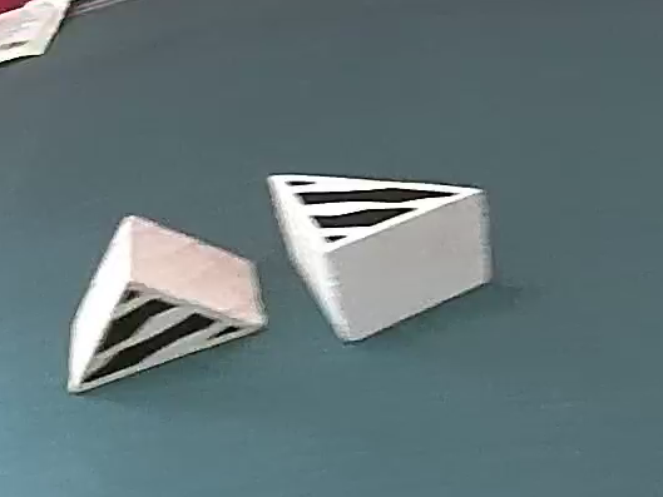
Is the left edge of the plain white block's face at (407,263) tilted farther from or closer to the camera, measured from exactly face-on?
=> Closer
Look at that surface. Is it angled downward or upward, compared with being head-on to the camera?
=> Down
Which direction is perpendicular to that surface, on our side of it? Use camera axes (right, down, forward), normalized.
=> x=0.34, y=0.51, z=-0.79
